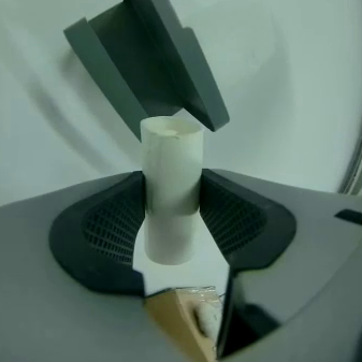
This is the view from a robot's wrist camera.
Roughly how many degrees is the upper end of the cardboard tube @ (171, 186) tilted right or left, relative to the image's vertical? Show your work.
Ends: upper (173, 116); lower (169, 265)
Result: right by 2 degrees
